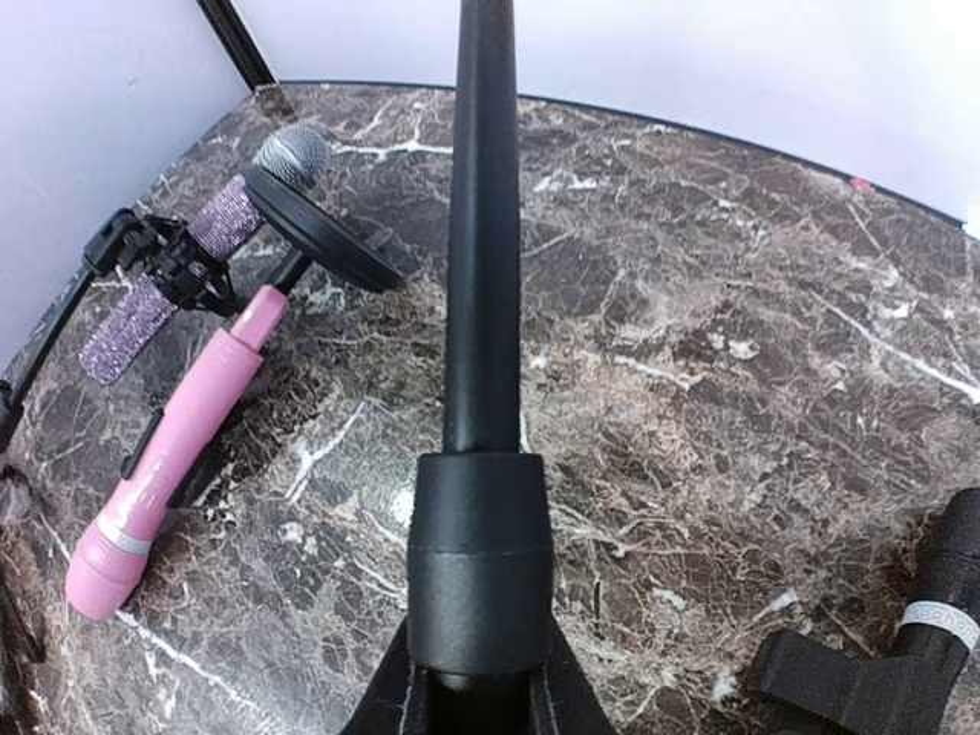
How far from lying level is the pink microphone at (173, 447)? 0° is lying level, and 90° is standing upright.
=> 7 degrees
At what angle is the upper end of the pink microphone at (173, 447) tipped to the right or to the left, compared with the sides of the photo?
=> right by 32 degrees
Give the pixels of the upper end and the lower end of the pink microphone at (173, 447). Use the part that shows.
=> (280, 292) and (81, 613)
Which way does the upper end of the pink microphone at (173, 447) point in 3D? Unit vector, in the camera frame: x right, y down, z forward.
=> (0.55, -0.81, 0.20)
